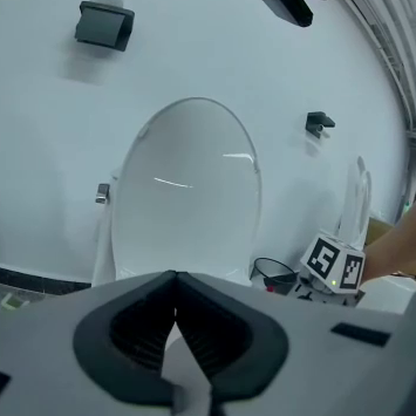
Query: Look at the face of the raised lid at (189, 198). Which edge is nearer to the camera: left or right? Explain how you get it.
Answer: Normal (right, down, forward): (0.49, 0.13, -0.86)
Result: the left edge
